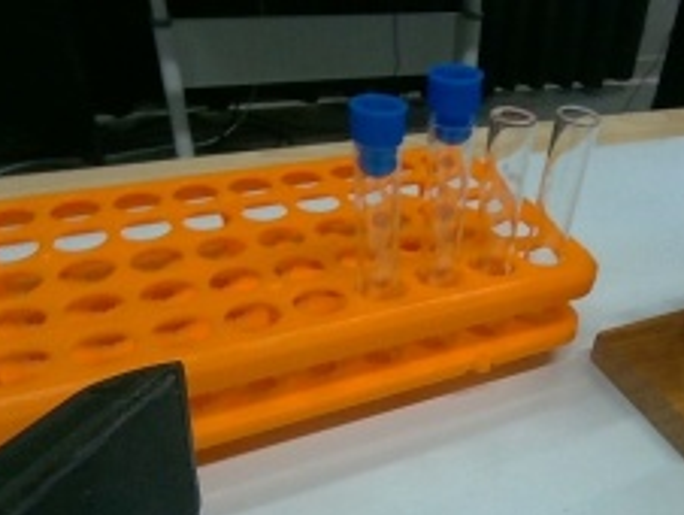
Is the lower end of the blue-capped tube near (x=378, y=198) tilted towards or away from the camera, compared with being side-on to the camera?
away from the camera
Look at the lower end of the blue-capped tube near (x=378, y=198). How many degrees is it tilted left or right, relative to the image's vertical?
2° right
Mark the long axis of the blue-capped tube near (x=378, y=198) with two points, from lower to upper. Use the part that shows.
(x=381, y=295) and (x=375, y=95)
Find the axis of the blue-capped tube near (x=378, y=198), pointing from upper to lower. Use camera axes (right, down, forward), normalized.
[0.06, 0.82, 0.57]
